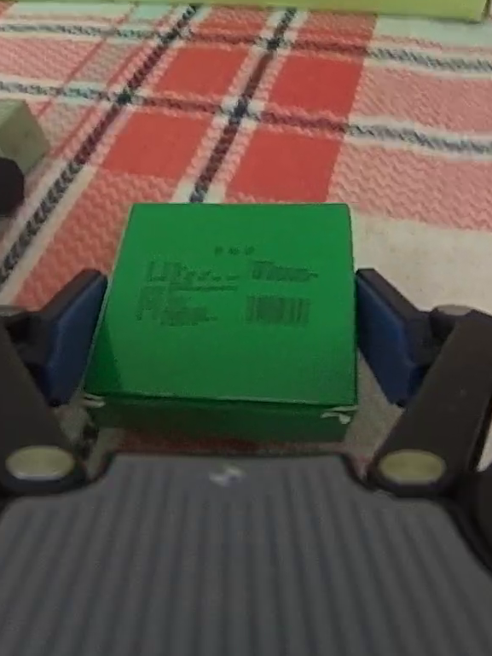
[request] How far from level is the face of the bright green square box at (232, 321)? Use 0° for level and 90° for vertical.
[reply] 2 degrees
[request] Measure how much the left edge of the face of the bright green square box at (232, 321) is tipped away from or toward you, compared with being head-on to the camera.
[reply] away by 6 degrees
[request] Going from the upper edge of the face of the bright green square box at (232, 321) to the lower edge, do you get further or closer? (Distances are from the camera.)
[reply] closer
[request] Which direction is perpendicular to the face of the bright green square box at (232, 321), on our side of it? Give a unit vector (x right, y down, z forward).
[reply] x=-0.08, y=-0.51, z=-0.86
